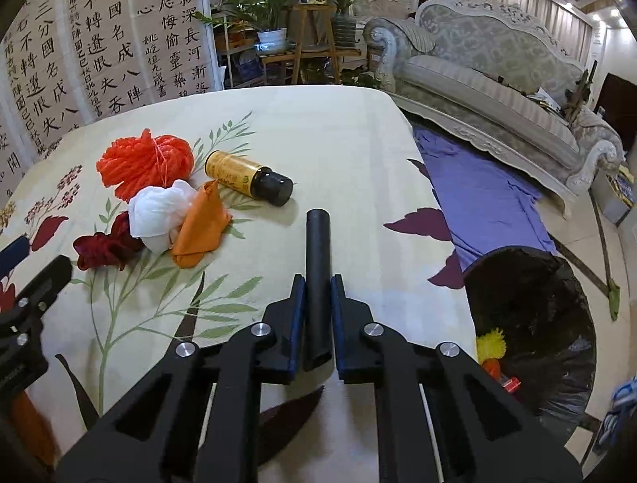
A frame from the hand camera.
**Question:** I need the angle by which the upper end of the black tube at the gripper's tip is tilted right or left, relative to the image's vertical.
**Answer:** Left by 1 deg

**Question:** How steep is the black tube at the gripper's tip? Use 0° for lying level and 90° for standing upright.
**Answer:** 1 deg

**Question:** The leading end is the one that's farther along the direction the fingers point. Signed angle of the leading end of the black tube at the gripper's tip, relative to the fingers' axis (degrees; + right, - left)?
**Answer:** -1

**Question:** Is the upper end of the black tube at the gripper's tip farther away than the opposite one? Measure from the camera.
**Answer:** Yes

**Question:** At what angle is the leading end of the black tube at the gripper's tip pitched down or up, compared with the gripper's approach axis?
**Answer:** Up by 36 deg

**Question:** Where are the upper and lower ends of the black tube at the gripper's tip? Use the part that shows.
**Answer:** (317, 208) and (319, 370)

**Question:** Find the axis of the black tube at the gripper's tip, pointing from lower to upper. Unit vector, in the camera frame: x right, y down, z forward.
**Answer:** (-0.01, -0.82, 0.58)

